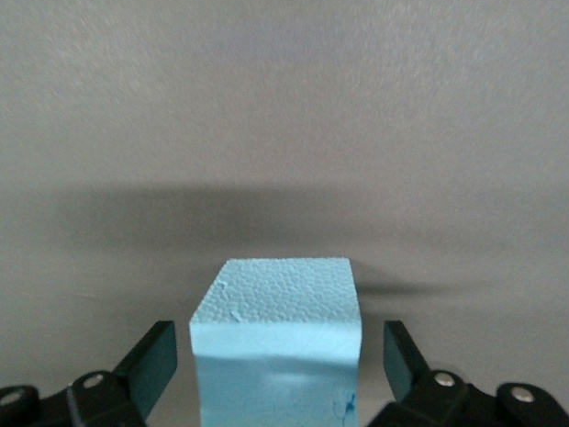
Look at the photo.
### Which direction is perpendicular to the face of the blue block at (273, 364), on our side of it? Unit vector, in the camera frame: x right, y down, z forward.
(-0.06, 0.23, -0.97)

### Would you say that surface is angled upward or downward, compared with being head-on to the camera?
downward

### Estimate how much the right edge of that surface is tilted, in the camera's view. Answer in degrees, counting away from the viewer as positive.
-6

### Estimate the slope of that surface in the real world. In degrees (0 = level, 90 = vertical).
2°

